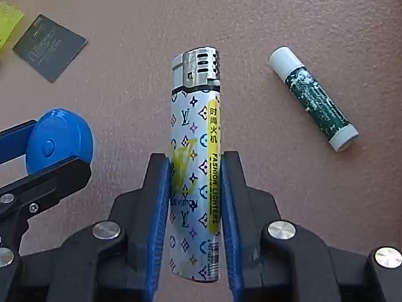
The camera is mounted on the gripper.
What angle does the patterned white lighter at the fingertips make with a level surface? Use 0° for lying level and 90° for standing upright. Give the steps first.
Ends: upper <193, 46>; lower <198, 283>
Axis, lower to upper (right, down, forward): (-0.02, -1.00, 0.07)
Up: (-0.35, -0.27, -0.90)
Result: 12 degrees

